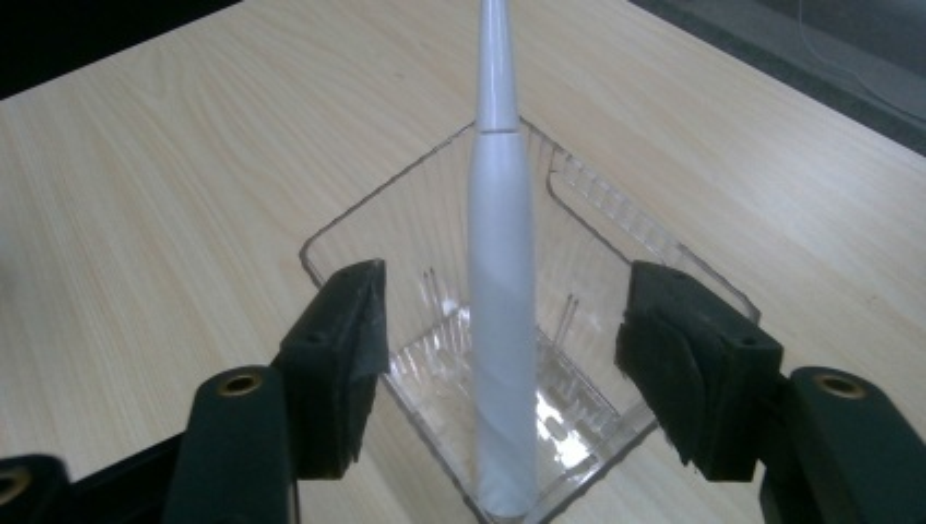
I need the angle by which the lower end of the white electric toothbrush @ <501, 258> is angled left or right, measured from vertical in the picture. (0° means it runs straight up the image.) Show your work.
Ends: lower <507, 516>; upper <493, 0>
Result: right by 2°
